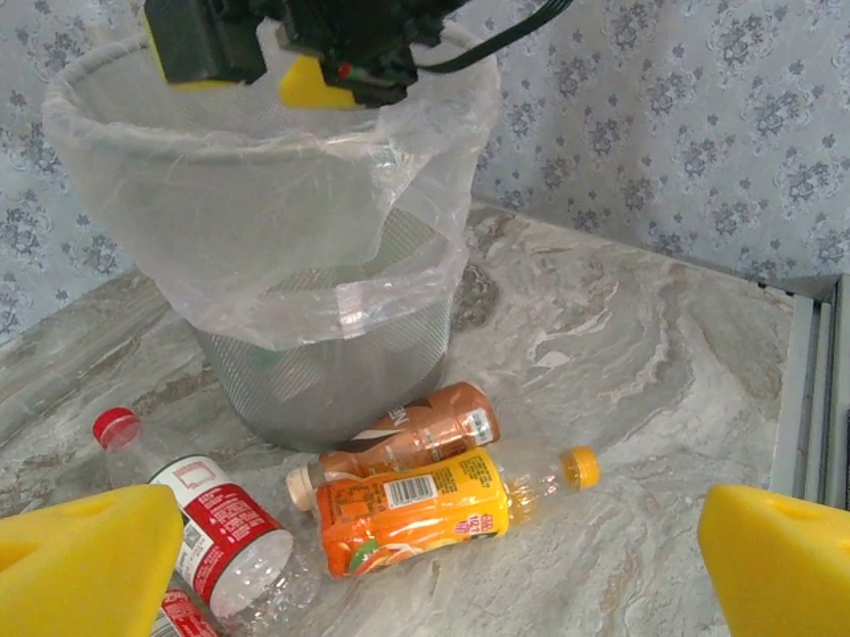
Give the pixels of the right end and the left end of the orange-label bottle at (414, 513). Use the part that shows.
(504, 488) and (321, 538)
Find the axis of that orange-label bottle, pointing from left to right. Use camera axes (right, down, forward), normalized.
(0.96, -0.18, 0.22)
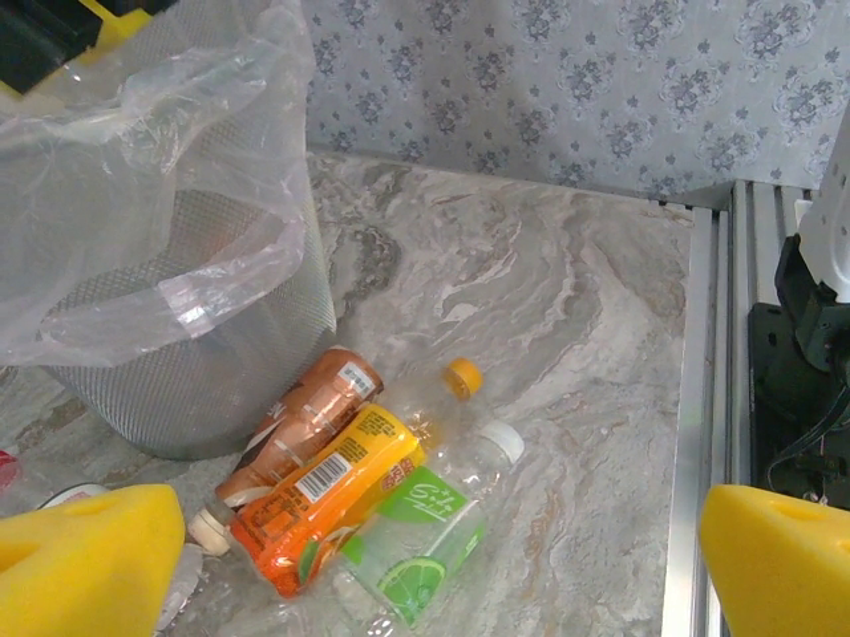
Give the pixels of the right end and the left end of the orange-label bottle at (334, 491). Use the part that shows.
(404, 425) and (256, 566)
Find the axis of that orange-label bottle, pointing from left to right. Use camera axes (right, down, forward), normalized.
(0.68, -0.58, 0.46)
